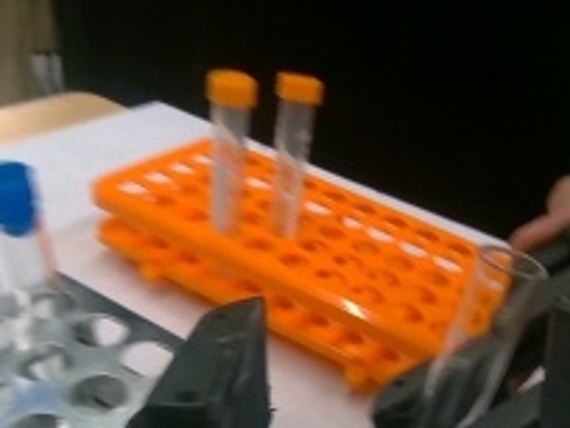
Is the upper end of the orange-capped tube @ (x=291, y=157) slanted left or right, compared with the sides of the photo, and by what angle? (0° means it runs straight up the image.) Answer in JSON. {"direction": "right", "degrees": 6}
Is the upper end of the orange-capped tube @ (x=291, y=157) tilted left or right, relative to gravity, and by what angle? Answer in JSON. {"direction": "left", "degrees": 3}
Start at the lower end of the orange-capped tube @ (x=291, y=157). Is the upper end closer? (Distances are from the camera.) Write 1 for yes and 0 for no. 1
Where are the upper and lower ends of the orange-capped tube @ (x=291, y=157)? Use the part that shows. (x=301, y=75) and (x=283, y=235)
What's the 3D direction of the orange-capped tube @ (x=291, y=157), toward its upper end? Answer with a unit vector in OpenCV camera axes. [0.12, -0.96, -0.25]
